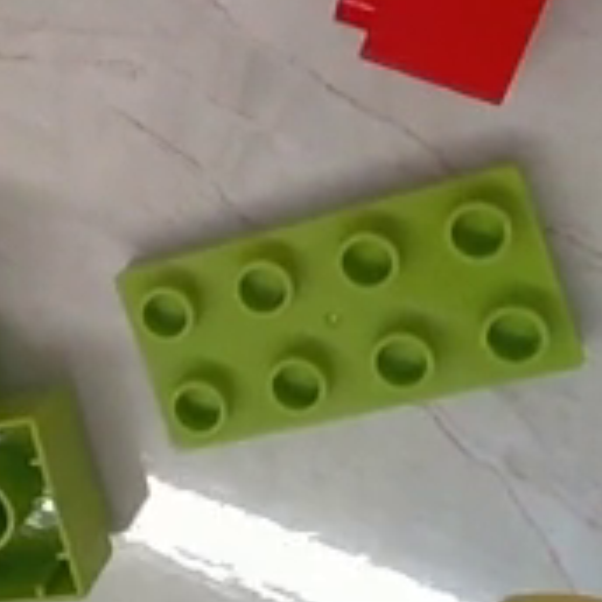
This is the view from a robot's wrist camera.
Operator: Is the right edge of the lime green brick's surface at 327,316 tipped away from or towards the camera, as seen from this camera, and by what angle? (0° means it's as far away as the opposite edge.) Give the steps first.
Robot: Normal (right, down, forward): [-0.13, 0.20, -0.97]
Result: 7° towards the camera
